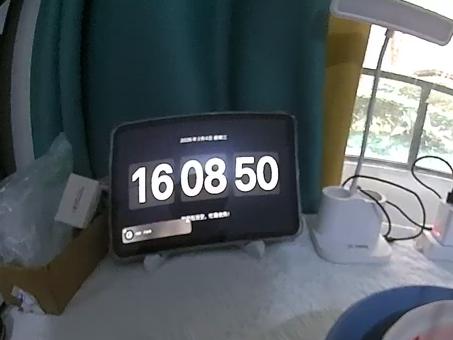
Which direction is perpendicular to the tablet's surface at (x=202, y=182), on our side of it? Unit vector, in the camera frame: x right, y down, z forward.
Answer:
[0.08, -0.26, -0.96]
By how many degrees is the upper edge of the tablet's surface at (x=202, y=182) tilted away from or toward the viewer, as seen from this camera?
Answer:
13 deg away
